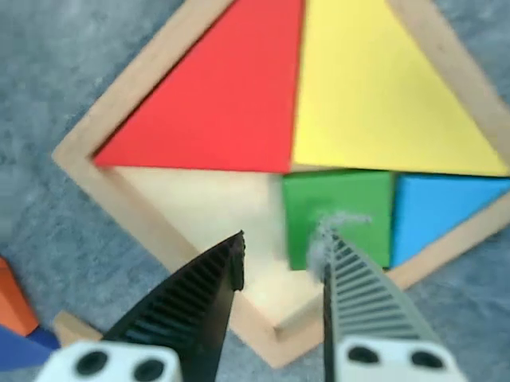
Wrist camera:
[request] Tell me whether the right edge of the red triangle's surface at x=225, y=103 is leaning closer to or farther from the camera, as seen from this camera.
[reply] Closer.
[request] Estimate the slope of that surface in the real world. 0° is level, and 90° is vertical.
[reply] 1°.
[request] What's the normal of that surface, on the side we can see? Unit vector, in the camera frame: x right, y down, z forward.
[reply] (-0.10, 0.33, -0.94)
